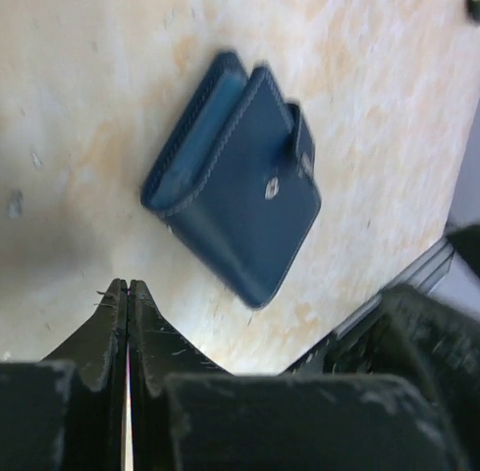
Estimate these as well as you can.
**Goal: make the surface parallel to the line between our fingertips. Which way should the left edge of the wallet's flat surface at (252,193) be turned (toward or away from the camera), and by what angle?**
turn it 40 deg away from the camera

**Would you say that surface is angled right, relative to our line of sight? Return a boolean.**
true

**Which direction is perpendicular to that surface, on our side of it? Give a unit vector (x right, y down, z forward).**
x=0.80, y=0.31, z=-0.51

